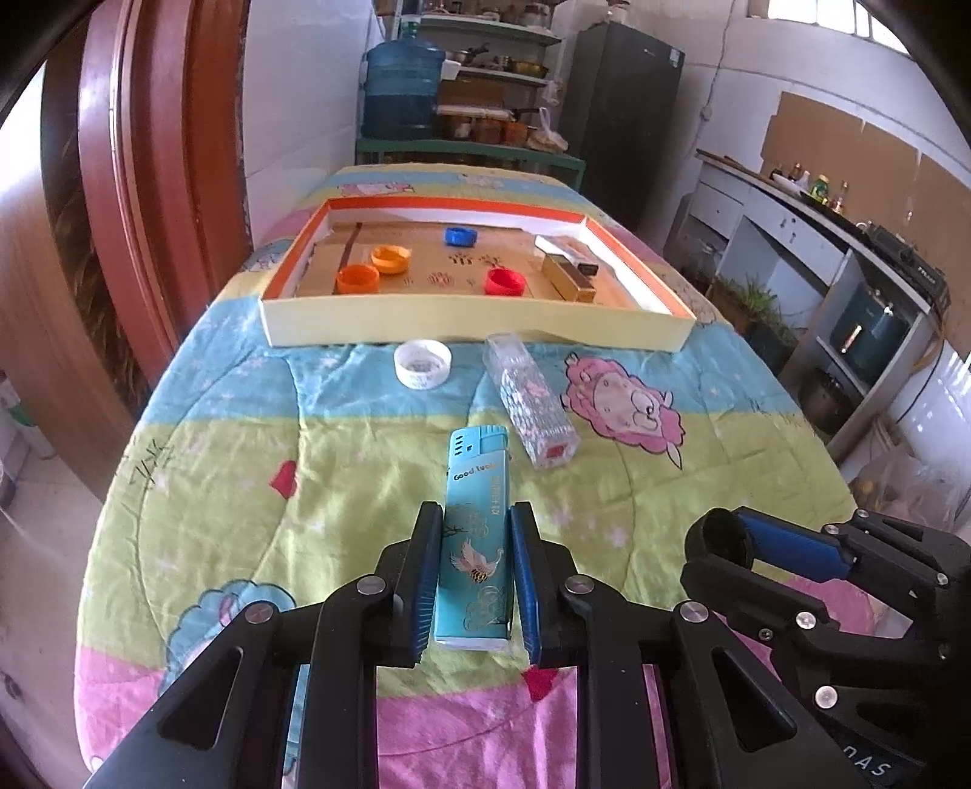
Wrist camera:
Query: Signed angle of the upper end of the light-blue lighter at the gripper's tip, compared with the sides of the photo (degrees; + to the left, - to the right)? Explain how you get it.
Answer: Ends: upper [480, 424]; lower [470, 650]
Result: -3
